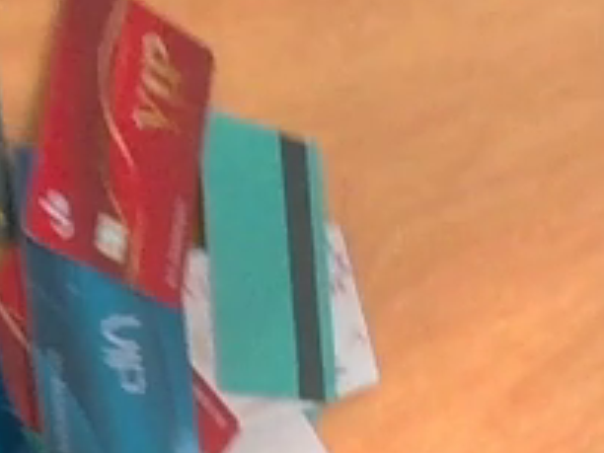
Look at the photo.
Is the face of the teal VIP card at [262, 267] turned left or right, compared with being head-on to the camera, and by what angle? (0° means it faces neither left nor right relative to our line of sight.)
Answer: 47 degrees right.
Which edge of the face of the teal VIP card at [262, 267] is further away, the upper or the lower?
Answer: The upper edge.
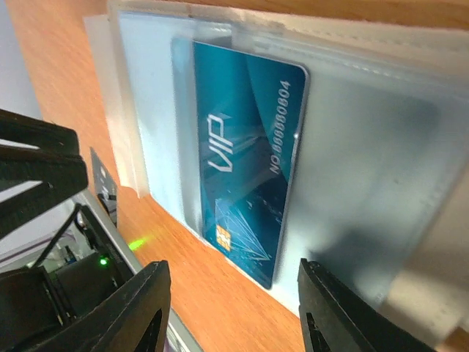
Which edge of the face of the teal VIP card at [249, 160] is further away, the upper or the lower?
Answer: The lower edge.
